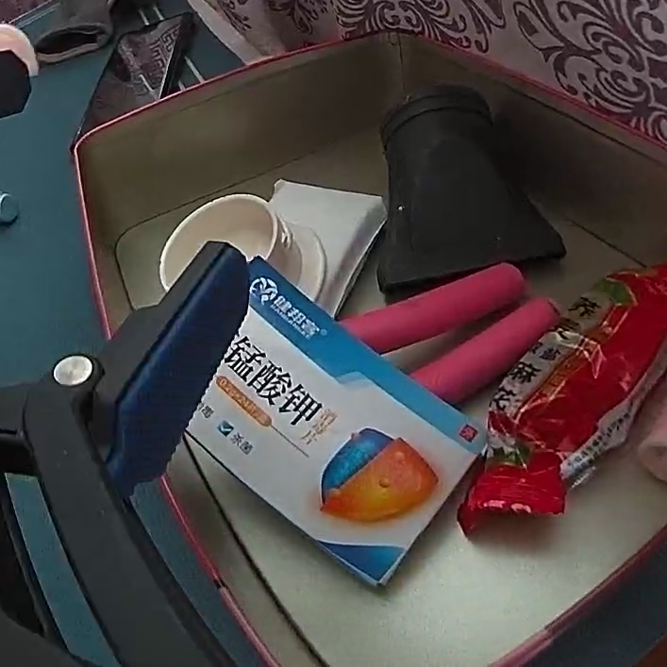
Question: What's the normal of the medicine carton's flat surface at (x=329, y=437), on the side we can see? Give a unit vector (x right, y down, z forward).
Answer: [-0.03, -0.31, -0.95]

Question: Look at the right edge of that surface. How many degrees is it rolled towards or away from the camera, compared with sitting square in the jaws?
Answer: 10° away

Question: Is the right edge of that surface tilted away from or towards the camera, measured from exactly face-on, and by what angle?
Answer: 2° towards

